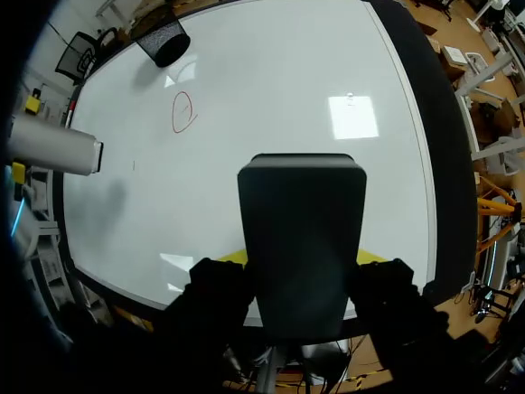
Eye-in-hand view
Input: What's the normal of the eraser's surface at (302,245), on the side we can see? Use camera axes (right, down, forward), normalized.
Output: [-0.17, 0.30, -0.94]
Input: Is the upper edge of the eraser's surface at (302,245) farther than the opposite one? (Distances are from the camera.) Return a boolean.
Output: false
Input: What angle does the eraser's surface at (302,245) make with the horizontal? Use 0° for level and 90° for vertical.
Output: 17 degrees
